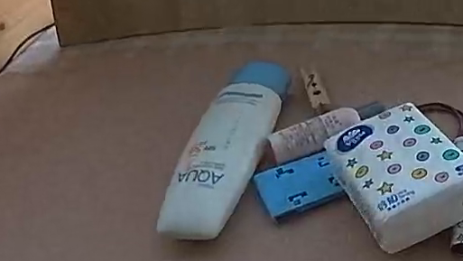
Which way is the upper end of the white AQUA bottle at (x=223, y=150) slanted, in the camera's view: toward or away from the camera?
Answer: Away from the camera
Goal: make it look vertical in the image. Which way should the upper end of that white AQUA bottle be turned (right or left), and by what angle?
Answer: Turn it left by 28°
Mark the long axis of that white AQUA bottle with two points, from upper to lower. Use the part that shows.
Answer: (x=275, y=60) and (x=176, y=243)
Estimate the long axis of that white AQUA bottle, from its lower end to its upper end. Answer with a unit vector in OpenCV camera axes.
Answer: [0.36, -0.65, 0.67]
